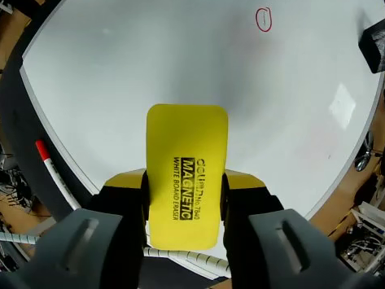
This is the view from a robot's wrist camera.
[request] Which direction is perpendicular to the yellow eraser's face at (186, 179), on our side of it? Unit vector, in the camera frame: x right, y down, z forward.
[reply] x=0.06, y=0.12, z=-0.99
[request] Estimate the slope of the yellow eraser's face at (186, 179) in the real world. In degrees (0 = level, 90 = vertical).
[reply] 6 degrees
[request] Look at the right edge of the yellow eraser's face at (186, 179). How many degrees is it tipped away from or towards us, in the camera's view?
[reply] away from us by 1 degree
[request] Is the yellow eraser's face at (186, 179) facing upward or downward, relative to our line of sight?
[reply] downward
